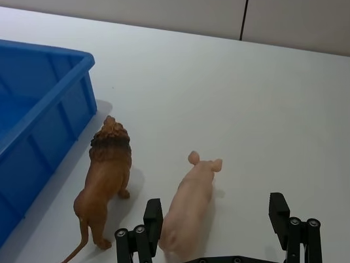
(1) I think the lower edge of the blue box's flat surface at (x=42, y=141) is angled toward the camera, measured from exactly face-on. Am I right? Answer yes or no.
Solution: no
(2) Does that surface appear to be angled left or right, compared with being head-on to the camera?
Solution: right
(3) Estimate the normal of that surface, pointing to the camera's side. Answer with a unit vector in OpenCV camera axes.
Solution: x=0.98, y=0.20, z=-0.09
